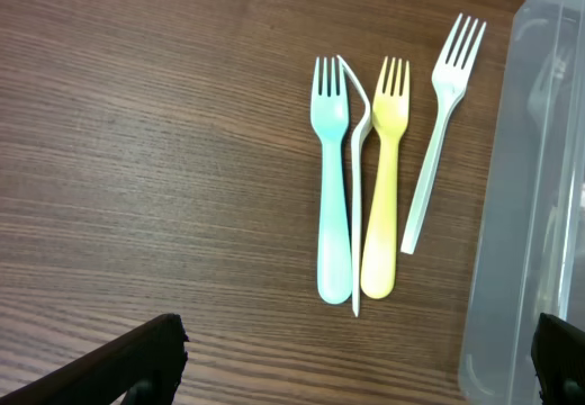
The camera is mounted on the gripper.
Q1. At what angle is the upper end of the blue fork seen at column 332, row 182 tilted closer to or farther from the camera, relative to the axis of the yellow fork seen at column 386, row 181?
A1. closer by 2 degrees

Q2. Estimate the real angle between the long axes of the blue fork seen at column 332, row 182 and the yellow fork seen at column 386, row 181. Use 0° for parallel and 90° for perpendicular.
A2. 7 degrees

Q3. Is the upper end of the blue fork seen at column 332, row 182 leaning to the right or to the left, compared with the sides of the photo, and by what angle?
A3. left by 2 degrees

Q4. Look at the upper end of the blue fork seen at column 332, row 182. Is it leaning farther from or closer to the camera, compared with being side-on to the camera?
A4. farther

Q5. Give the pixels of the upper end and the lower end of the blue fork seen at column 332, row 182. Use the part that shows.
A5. column 329, row 57 and column 335, row 303

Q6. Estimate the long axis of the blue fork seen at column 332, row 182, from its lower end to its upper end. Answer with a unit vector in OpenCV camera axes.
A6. [-0.01, -0.99, 0.11]

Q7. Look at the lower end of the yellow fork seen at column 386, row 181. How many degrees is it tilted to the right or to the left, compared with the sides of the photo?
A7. left by 5 degrees

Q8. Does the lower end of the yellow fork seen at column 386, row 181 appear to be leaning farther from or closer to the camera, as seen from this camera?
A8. closer

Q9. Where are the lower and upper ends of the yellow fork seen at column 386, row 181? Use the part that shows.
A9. column 376, row 298 and column 396, row 58

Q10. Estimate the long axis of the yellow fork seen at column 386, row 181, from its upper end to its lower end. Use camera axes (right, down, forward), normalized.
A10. [-0.11, 0.99, -0.13]

